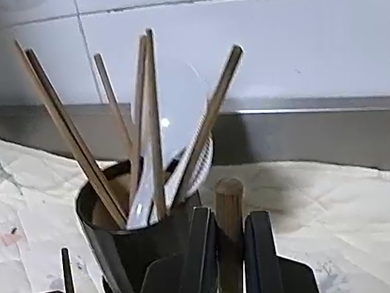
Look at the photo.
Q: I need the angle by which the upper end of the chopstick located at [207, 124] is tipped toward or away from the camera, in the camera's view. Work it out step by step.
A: Ends: upper [238, 45]; lower [176, 203]
Axis, lower to upper (right, down, forward): x=0.34, y=-0.88, z=-0.32
Result: Toward by 16 degrees.
